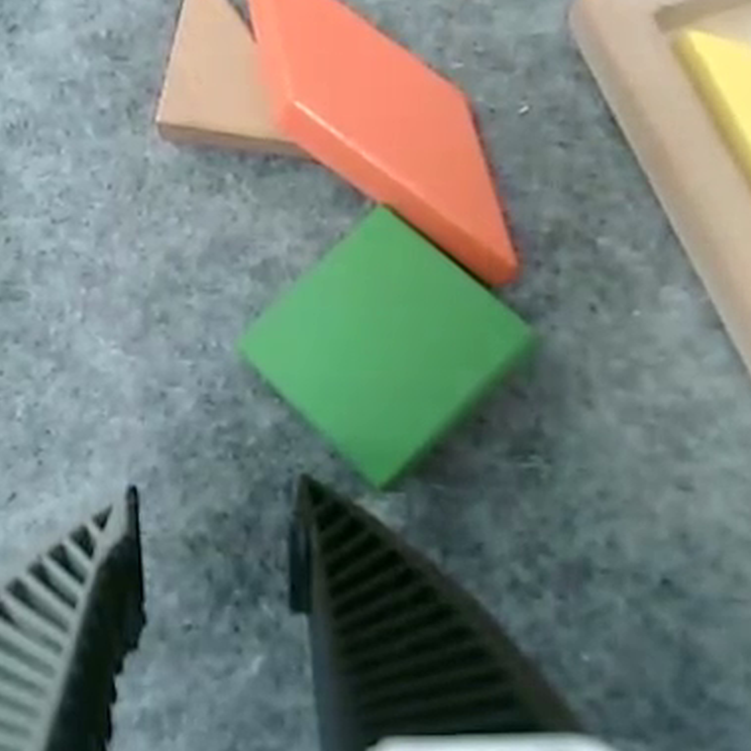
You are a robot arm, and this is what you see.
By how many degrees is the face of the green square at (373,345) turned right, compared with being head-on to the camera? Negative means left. 4
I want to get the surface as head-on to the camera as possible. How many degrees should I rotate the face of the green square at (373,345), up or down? turn it down by 12°
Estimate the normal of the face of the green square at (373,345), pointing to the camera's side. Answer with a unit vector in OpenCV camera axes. x=0.06, y=-0.18, z=-0.98
